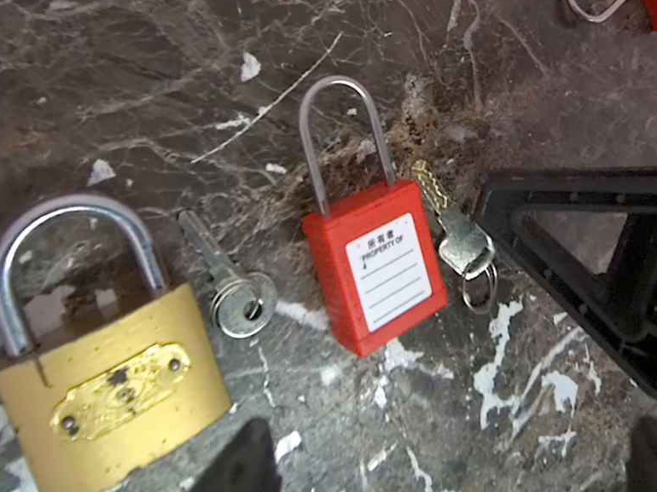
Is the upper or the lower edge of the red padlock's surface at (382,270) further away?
lower
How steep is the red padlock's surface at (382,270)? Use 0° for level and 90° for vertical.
0°
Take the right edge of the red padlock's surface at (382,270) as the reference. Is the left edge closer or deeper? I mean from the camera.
closer
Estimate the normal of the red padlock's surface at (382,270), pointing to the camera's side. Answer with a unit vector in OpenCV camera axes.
x=0.42, y=0.14, z=-0.90
